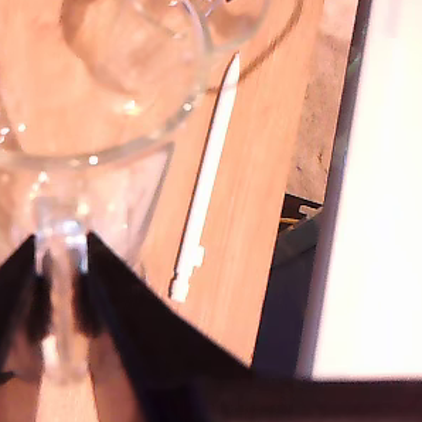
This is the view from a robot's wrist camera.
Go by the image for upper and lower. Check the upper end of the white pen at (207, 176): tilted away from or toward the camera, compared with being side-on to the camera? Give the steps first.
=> Ends: upper (236, 54); lower (177, 301)
Axis, lower to upper (right, down, forward): x=0.23, y=-0.93, z=0.29
Result: away
